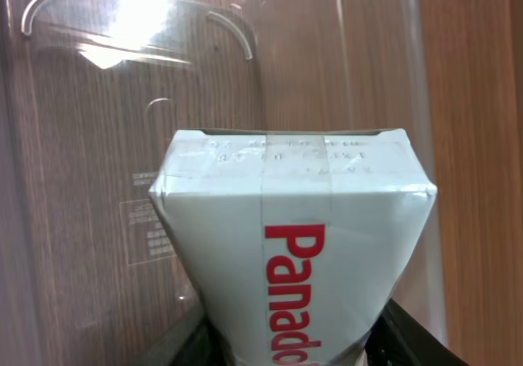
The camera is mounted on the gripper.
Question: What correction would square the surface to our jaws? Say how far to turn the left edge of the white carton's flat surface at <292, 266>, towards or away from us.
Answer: turn it 5 deg away from us

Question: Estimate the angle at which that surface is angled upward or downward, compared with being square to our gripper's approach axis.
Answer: 2 deg down

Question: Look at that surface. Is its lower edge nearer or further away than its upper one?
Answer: further away

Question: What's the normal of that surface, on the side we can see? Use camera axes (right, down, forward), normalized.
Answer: (-0.04, 0.45, -0.89)

